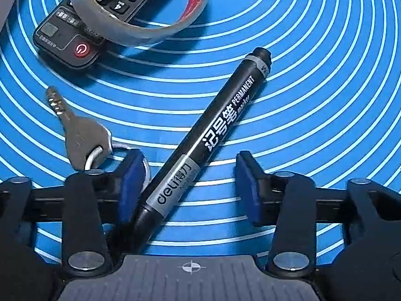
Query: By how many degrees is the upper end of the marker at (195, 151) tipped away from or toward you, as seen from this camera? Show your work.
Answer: Ends: upper (267, 50); lower (120, 250)
Axis, lower to upper (right, down, forward): [0.56, -0.77, 0.31]
Result: Away by 20 degrees.
